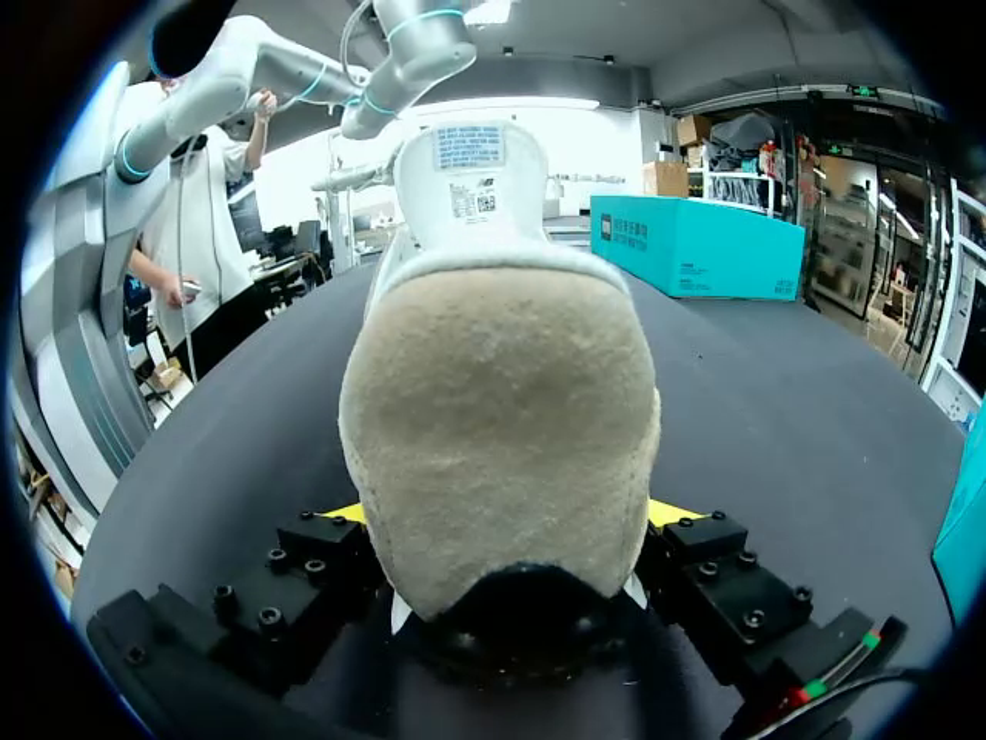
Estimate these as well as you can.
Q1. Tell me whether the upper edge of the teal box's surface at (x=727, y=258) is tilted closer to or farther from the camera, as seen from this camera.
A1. closer

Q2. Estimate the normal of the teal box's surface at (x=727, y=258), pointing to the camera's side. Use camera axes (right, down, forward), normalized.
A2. x=0.04, y=0.51, z=-0.86

